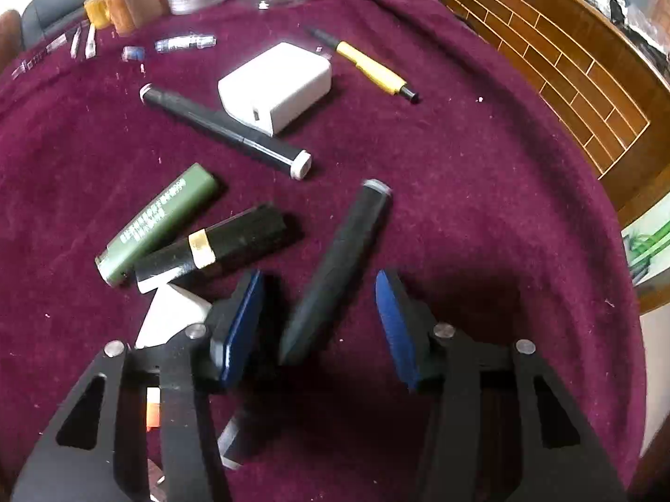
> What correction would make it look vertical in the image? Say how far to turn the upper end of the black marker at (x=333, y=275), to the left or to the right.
Turn it left by 29°
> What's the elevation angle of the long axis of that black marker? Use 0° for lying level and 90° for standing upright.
2°
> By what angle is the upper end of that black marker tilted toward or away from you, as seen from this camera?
Away by 14°
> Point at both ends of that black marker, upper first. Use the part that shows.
(x=381, y=182) and (x=281, y=365)
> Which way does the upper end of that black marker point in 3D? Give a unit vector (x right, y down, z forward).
[0.46, -0.84, 0.28]
